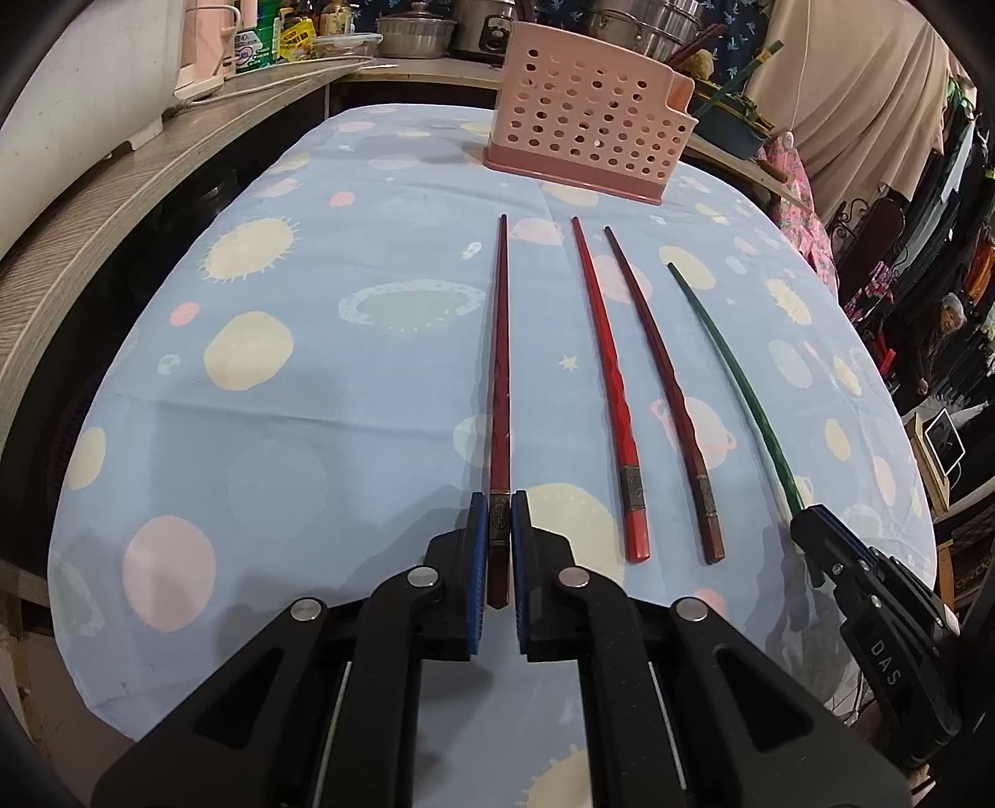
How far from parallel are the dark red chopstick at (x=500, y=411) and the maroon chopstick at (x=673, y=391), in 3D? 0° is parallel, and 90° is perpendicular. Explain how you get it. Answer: Ends: lower (x=497, y=608); upper (x=503, y=214)
Axis, upper to lower (right, down, forward): (-0.02, 0.81, -0.59)
Other ends: upper (x=606, y=227); lower (x=716, y=563)
Other axis, lower to upper: (-0.04, -0.84, 0.54)
Result: 4 degrees.
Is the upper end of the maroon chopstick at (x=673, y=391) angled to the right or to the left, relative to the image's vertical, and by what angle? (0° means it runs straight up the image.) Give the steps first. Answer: Ends: upper (x=606, y=227); lower (x=716, y=563)
Result: Left by 18 degrees.
